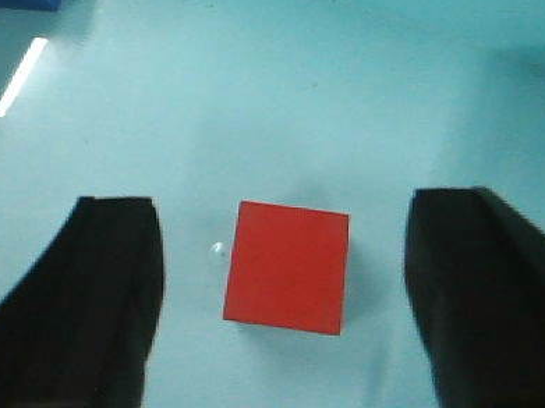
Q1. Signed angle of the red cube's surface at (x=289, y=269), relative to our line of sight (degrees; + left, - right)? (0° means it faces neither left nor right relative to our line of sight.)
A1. -1

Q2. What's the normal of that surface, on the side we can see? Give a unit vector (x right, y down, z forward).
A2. (0.00, -0.20, -0.98)

